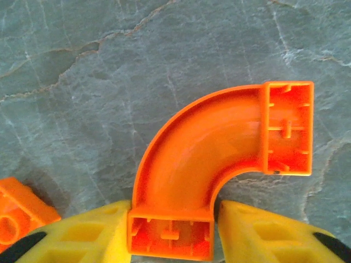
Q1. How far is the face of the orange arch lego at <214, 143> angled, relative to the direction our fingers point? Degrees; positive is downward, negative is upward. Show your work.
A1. Normal (right, down, forward): x=-0.13, y=0.03, z=-0.99
Fingers: x=0.01, y=-0.44, z=0.90
Result: -25

